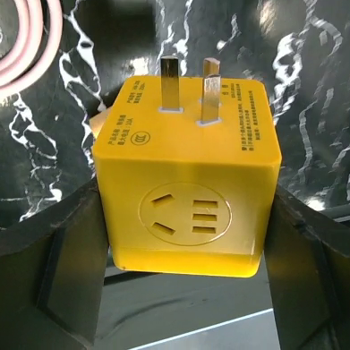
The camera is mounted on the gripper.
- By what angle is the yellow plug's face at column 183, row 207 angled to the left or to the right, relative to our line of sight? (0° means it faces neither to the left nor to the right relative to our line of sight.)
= To the left by 4°
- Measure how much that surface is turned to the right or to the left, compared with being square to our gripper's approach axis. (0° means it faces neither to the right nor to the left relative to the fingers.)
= To the left by 1°
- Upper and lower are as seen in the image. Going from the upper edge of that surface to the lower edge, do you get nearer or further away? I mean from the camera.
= Further away
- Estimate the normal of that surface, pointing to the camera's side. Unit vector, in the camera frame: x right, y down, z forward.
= [-0.07, 0.62, -0.79]
